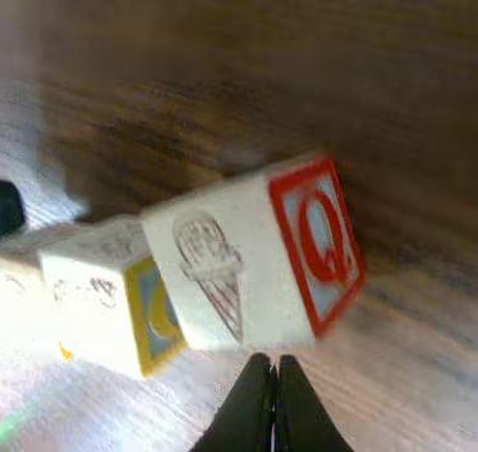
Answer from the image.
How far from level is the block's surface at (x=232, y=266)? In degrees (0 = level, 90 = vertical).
5 deg

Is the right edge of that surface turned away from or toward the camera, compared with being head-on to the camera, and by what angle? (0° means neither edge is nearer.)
30 deg toward the camera

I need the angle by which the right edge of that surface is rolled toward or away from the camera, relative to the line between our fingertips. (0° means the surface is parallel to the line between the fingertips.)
23 deg toward the camera

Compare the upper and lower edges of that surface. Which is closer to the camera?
The upper edge

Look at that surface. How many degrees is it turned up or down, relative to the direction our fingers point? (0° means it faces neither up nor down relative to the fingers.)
8 deg up

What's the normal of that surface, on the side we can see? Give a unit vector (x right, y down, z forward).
[-0.46, 0.26, -0.85]

